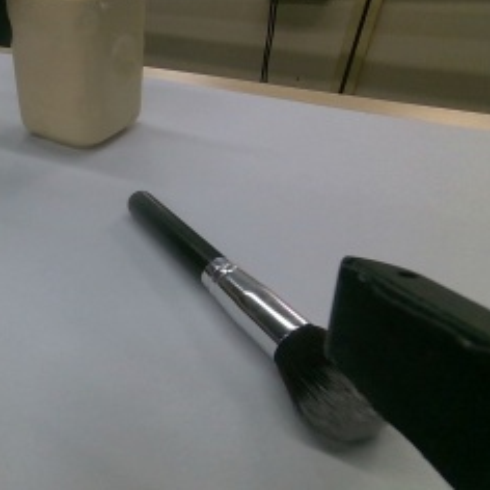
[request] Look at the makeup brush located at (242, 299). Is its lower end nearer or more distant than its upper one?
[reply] Nearer.
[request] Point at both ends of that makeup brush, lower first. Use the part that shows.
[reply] (376, 434) and (135, 192)
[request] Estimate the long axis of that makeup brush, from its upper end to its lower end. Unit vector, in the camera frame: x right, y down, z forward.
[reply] (0.58, 0.52, -0.63)
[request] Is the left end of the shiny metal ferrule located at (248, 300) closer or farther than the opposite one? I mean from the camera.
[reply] Farther.
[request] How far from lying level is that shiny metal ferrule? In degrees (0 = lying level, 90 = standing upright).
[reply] 2 degrees.
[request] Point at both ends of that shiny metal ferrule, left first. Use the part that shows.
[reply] (209, 264) and (289, 339)
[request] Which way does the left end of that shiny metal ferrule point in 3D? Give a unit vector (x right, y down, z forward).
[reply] (-0.61, -0.52, 0.60)
